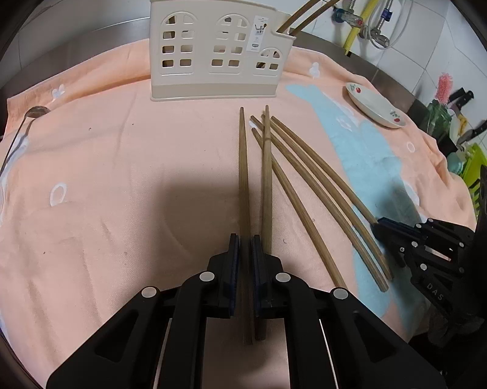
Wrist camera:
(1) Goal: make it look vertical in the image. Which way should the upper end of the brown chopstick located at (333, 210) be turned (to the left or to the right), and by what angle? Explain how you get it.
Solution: Ends: upper (270, 135); lower (386, 291)
Result: Turn it 37° to the right
